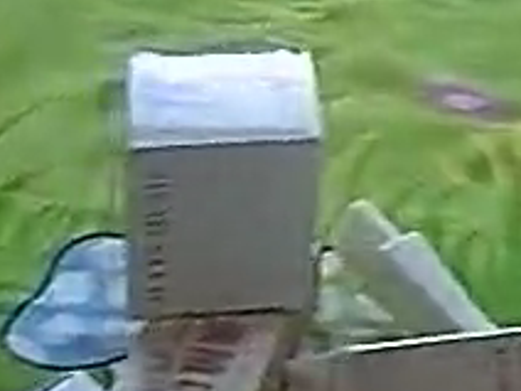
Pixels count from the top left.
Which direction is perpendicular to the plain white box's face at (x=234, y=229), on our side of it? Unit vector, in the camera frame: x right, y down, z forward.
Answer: (0.09, 0.49, -0.87)
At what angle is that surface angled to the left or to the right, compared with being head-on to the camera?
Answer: To the right by 5°
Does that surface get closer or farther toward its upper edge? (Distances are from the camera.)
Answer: Closer
